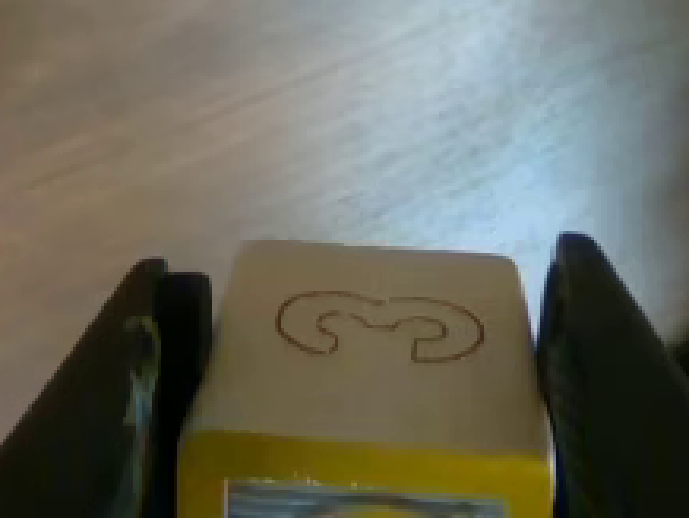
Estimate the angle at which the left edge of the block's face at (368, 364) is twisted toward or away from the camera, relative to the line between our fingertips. 2 degrees toward the camera.
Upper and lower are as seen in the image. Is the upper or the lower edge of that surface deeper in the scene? The upper edge.
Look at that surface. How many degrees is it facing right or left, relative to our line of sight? 5 degrees right.
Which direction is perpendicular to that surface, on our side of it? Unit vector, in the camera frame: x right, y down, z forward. [0.05, -0.80, -0.60]
